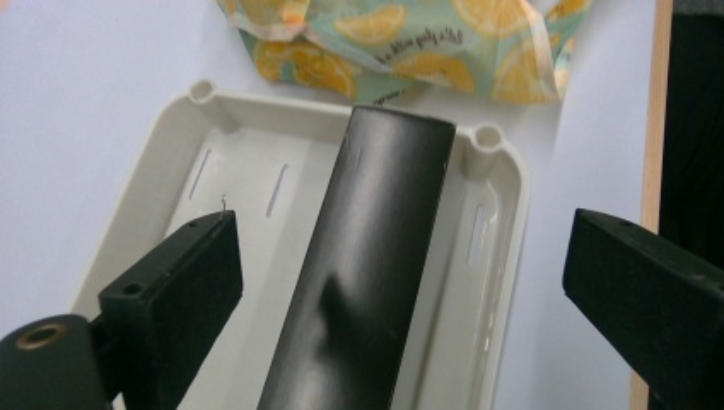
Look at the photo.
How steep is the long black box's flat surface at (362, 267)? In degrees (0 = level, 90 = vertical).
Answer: 2 degrees.
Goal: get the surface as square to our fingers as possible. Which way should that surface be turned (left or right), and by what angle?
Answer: Turn it right by 8 degrees.
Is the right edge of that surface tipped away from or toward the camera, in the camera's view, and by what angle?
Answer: Toward by 6 degrees.
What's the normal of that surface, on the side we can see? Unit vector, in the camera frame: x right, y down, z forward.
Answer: x=-0.11, y=-0.27, z=-0.96
